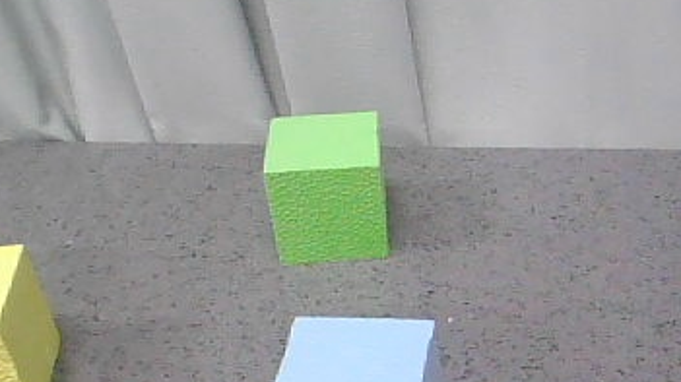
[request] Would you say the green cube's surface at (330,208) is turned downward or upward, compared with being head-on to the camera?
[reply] down
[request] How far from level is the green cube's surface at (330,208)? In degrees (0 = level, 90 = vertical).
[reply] 89°
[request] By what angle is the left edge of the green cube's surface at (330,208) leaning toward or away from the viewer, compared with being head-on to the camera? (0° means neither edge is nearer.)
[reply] 1° away
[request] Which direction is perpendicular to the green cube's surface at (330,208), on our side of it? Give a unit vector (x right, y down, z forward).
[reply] (0.00, 0.54, -0.84)
